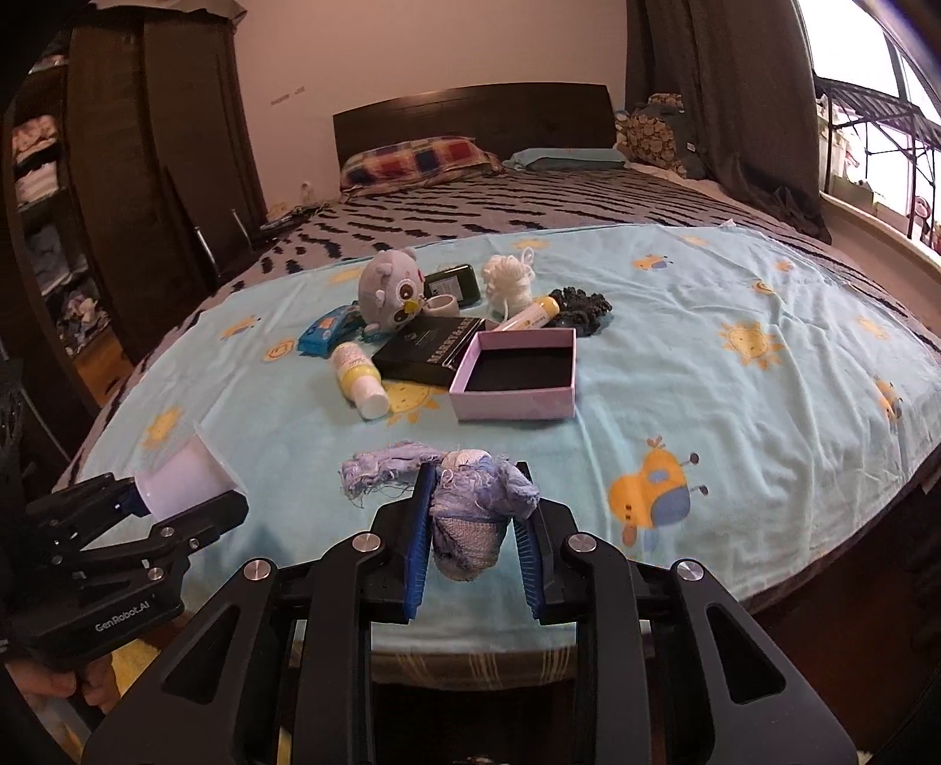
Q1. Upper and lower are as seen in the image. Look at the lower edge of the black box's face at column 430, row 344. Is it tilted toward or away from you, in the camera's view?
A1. toward

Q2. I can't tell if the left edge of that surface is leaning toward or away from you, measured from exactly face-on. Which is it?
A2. away

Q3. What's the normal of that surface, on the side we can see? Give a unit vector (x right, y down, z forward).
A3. (-0.21, -0.79, -0.58)

